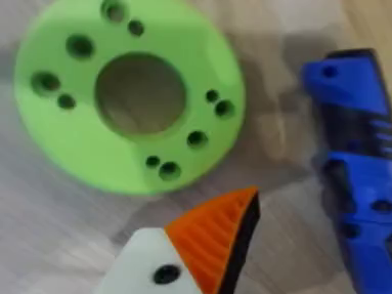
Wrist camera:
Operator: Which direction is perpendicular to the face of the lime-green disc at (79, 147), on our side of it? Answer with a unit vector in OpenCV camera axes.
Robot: x=0.14, y=0.26, z=-0.96
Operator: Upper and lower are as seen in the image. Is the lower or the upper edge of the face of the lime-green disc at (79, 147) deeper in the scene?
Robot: lower
